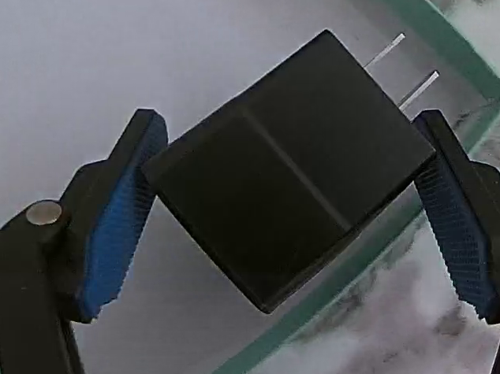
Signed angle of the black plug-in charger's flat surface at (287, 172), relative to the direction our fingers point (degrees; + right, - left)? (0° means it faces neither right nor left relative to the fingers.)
4
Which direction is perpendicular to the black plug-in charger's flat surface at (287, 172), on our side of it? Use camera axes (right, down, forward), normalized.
x=-0.01, y=-0.01, z=-1.00
